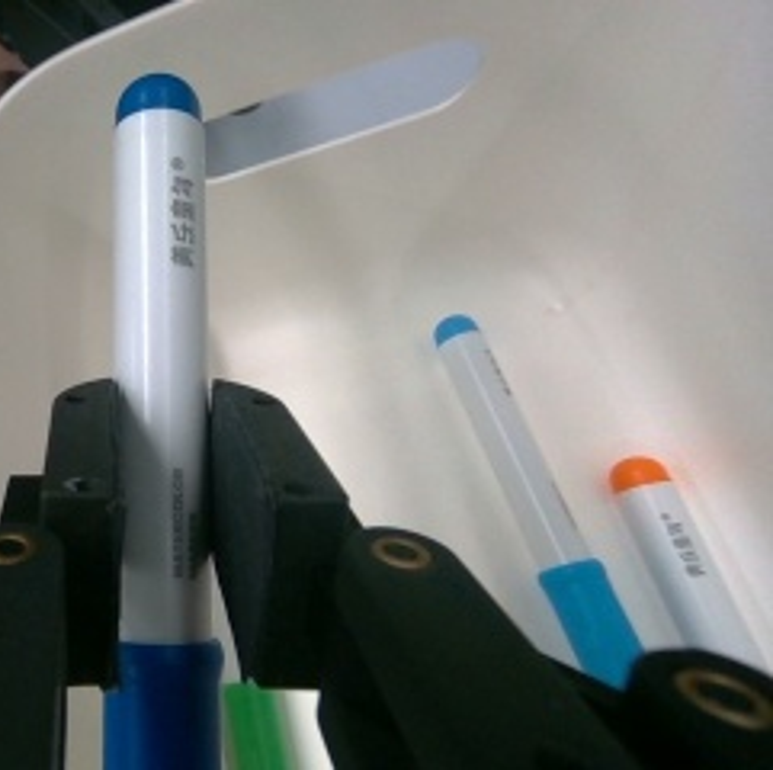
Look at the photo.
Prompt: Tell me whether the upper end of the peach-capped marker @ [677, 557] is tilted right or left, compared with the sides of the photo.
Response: Left.

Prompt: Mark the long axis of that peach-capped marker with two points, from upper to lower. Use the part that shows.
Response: [628, 457] and [733, 671]

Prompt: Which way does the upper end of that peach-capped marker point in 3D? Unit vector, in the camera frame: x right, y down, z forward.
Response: [-0.27, -0.89, 0.37]

